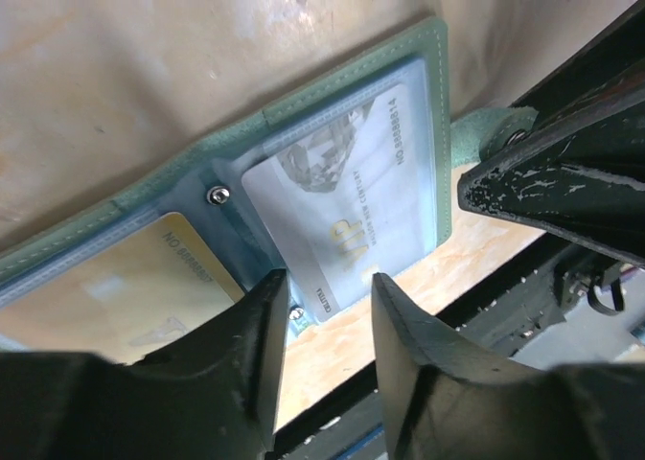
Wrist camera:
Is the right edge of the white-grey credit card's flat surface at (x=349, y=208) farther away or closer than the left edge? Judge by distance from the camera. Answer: farther away
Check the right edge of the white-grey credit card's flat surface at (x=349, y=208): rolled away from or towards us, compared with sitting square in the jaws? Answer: away
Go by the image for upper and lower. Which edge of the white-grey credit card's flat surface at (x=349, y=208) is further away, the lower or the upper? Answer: lower
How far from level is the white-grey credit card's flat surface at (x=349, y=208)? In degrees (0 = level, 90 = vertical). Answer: 3 deg
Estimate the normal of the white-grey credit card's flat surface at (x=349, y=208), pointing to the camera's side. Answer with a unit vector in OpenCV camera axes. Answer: x=0.50, y=0.58, z=-0.64
